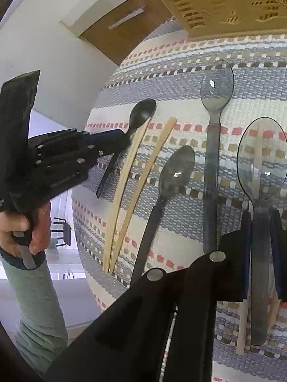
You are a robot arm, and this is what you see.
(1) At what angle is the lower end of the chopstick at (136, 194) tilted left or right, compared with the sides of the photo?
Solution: left by 22°
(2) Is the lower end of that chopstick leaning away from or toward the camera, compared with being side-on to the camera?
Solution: away
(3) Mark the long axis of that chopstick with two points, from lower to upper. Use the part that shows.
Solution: (111, 274) and (174, 117)
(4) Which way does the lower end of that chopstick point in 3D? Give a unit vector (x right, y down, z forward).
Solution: x=-0.40, y=0.86, z=0.32
